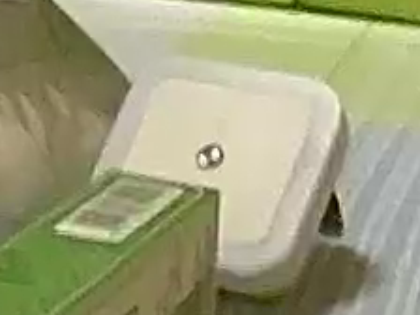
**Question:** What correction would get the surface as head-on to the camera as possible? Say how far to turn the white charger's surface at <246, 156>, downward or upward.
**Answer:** turn it 36 degrees downward

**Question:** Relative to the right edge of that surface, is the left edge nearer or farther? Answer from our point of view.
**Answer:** farther

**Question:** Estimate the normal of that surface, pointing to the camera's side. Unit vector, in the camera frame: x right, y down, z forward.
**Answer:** [-0.20, -0.57, -0.79]

